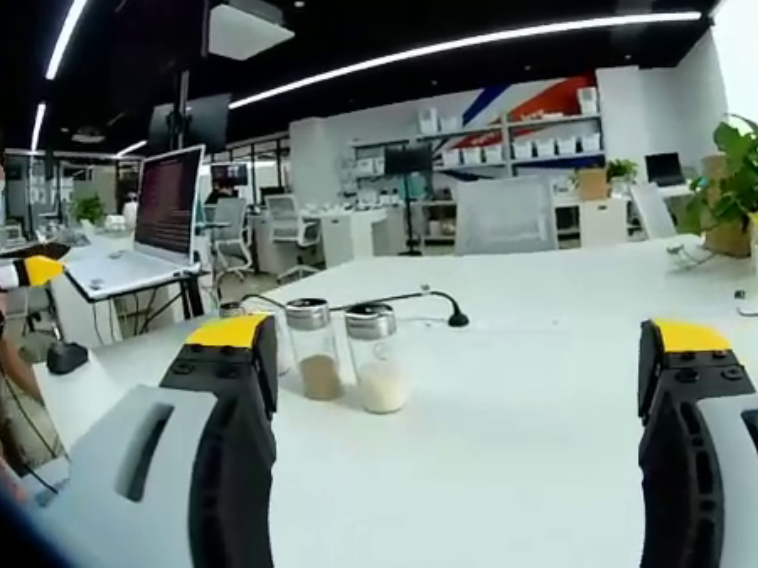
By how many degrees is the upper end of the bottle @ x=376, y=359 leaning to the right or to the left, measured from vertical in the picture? left by 9°
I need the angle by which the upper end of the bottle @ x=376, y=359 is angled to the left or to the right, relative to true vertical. right by 1°
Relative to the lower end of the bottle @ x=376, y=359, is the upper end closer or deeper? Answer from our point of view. closer
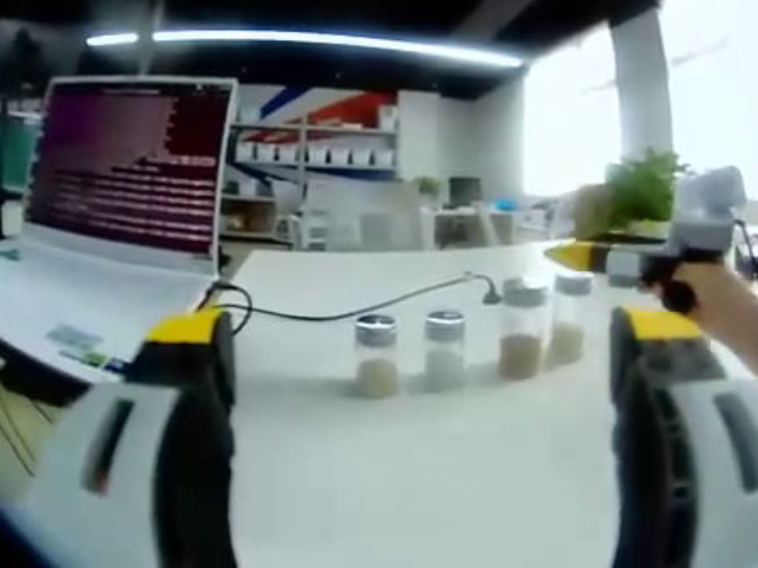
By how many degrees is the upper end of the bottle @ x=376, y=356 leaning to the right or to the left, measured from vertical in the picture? 0°
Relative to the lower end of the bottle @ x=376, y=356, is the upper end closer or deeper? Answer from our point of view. closer
